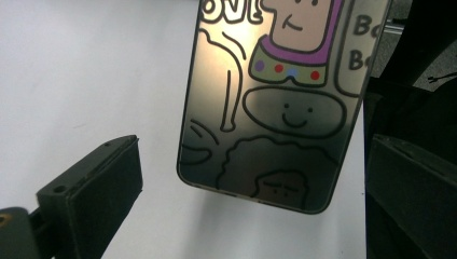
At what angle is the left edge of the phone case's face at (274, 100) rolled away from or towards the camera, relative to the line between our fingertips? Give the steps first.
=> Normal (right, down, forward): x=-0.15, y=0.20, z=-0.97
Line between the fingertips: x=1.00, y=0.00, z=0.00
Result: away from the camera by 9°
